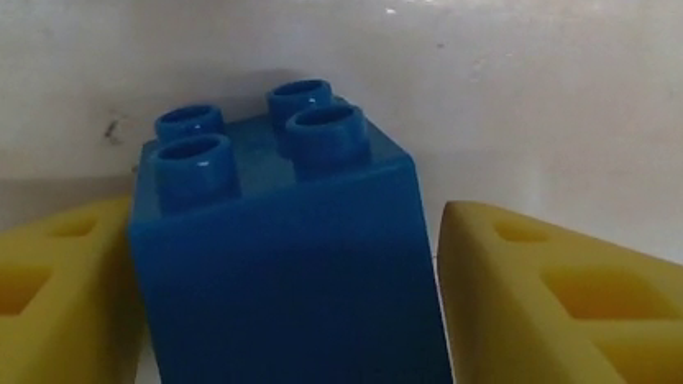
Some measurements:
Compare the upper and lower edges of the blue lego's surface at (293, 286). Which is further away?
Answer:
Lower.
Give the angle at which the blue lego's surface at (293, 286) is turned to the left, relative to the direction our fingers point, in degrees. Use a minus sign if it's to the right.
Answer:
-7
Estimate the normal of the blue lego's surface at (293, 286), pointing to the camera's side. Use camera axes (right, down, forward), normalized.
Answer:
[0.18, 0.37, -0.91]
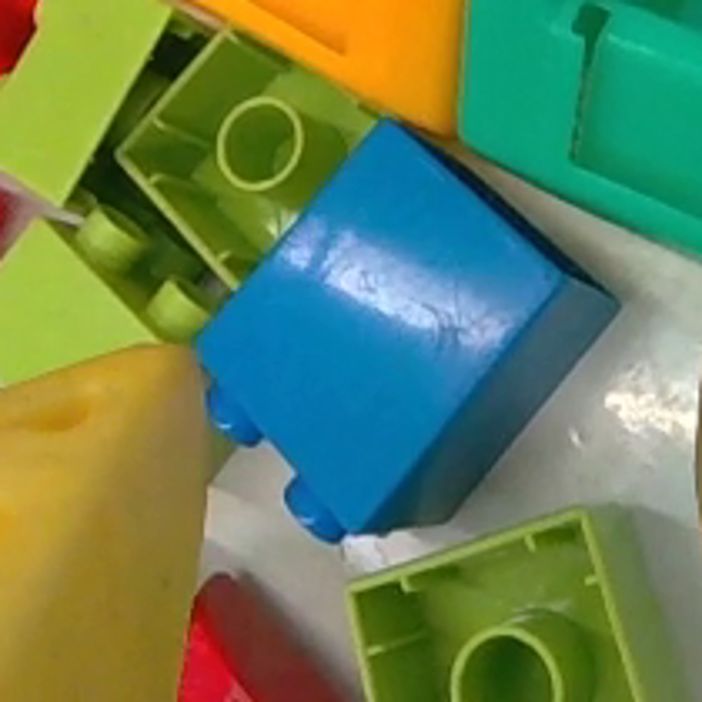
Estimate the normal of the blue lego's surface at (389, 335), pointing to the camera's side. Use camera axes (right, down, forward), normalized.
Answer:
[-0.36, -0.04, -0.93]
